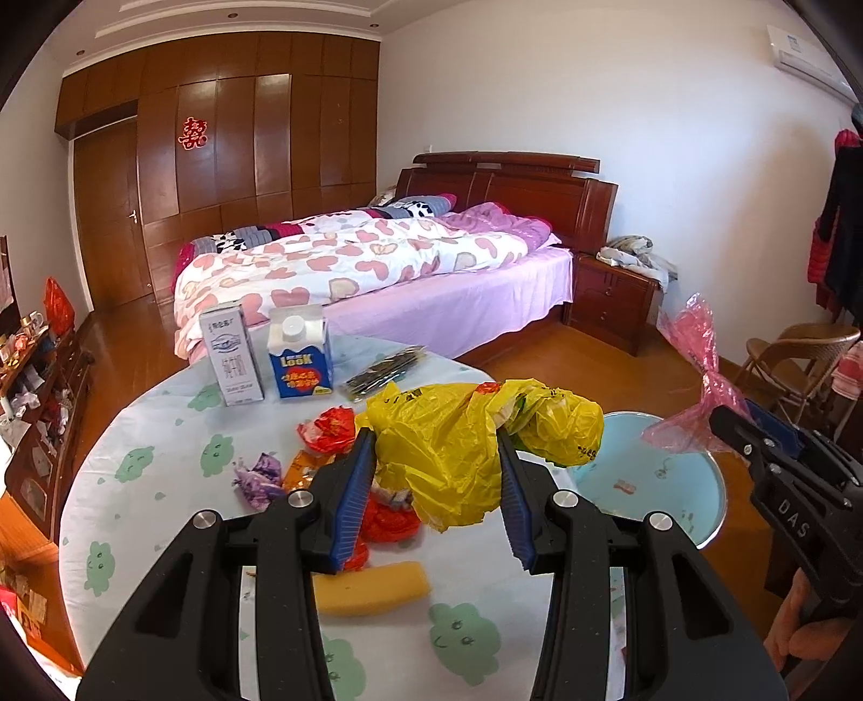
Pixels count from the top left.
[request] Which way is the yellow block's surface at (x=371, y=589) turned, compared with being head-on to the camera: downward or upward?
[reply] Upward
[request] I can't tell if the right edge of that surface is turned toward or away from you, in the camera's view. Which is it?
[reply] Toward me
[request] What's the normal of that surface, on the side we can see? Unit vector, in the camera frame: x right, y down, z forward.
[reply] [-0.14, -0.85, -0.50]
